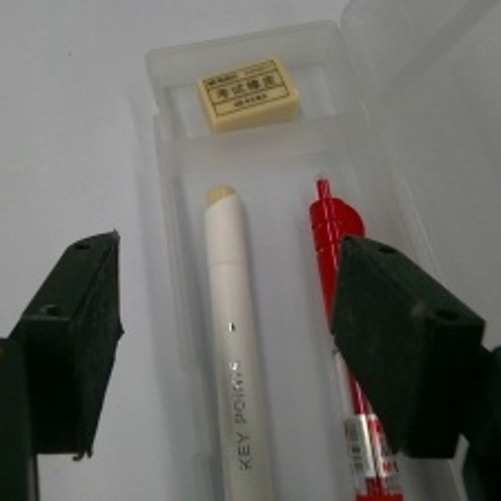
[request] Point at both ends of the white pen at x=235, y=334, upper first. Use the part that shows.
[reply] x=222, y=187 and x=249, y=500
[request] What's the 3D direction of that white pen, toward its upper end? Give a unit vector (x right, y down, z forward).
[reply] x=-0.10, y=-0.92, z=0.37
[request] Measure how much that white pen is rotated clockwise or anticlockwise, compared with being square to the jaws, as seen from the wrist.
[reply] anticlockwise by 3°
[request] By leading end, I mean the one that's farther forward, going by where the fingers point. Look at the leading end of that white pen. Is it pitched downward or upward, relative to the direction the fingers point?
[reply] up
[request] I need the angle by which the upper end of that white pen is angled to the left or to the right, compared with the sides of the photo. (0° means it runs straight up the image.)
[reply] left by 5°
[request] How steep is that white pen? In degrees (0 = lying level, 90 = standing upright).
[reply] 0°
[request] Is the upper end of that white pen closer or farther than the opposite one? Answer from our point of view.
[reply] farther
